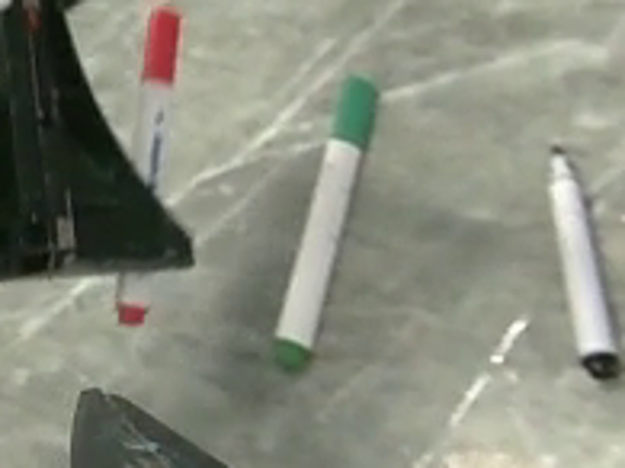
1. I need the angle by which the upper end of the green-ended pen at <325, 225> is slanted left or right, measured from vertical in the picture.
15° right
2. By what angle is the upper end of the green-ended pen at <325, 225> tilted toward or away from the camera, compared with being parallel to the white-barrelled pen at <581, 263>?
10° toward the camera
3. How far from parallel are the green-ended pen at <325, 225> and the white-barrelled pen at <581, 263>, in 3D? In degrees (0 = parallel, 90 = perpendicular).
18°
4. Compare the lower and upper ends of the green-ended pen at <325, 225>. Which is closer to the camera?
The lower end
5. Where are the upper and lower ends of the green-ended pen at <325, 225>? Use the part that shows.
<365, 78> and <286, 369>
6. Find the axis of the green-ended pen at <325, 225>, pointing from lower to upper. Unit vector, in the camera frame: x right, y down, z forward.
x=0.22, y=-0.86, z=0.47
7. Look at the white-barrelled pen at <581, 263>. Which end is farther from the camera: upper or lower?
The upper end
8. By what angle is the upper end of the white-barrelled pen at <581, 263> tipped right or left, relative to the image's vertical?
11° left
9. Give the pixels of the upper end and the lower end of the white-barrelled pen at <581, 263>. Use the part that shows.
<558, 147> and <604, 380>
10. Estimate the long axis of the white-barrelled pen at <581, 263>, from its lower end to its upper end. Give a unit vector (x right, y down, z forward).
x=-0.04, y=-0.79, z=0.61
